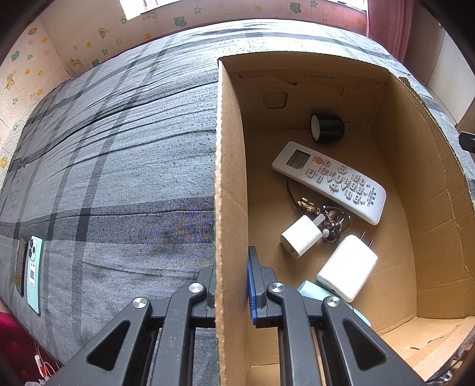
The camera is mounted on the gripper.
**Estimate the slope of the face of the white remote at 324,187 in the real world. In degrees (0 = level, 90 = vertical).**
8°

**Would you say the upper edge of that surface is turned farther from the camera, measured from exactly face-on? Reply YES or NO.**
YES

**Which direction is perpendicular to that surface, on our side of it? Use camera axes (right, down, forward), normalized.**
(-0.22, -0.50, -0.84)

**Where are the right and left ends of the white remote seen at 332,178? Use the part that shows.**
384,210 and 277,151

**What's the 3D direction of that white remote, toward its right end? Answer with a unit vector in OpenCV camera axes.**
(0.75, 0.46, -0.47)

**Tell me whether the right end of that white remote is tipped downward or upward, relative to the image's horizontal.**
down

